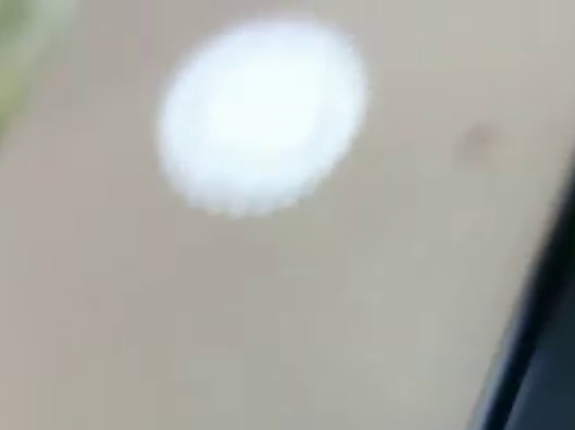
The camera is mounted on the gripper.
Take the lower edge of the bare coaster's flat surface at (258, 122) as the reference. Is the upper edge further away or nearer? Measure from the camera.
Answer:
further away
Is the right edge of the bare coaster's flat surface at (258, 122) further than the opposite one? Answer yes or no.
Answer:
no
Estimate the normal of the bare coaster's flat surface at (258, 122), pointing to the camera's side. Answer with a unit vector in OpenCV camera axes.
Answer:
[-0.18, -0.42, -0.89]
